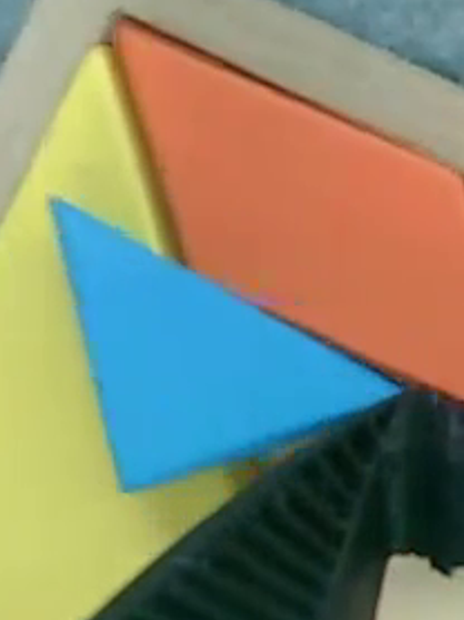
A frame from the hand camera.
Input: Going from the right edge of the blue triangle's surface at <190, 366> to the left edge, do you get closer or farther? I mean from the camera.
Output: Farther.
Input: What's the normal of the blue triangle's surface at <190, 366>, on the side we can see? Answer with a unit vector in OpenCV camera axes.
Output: [-0.33, -0.04, -0.94]
